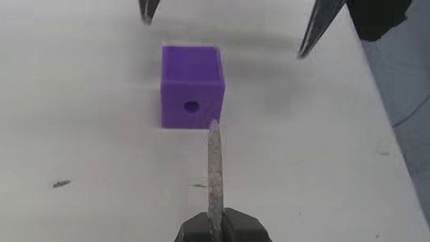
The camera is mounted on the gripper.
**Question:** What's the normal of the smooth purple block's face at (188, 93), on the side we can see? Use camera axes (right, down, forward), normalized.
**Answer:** [0.08, 0.66, -0.75]

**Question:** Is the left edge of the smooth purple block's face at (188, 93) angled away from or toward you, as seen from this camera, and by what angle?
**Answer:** 2° toward me.

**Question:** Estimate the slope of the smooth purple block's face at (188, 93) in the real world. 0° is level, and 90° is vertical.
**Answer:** 87°.

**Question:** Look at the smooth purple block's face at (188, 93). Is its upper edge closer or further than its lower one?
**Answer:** Closer.

